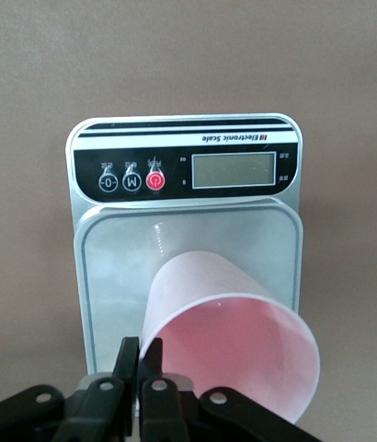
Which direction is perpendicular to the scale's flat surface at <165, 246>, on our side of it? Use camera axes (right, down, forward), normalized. x=0.14, y=0.06, z=-0.99
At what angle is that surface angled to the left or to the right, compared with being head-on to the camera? right by 5 degrees
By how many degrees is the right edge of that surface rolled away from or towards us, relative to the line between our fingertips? away by 4 degrees
